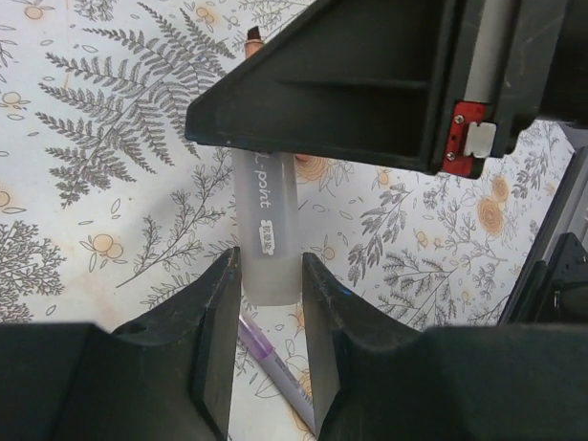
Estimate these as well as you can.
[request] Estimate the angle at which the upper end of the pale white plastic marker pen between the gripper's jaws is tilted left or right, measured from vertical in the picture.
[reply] 3 degrees left
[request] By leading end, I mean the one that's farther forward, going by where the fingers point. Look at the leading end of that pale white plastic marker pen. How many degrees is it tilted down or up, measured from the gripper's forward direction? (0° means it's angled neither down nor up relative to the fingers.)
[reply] 38 degrees up
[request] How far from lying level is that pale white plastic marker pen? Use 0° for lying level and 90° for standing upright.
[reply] 10 degrees
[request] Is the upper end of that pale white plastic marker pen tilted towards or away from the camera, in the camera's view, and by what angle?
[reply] 0 degrees
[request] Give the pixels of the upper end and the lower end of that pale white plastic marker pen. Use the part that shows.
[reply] x=264, y=147 and x=273, y=306
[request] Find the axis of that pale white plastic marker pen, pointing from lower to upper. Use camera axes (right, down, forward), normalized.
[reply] [-0.06, -1.00, 0.02]
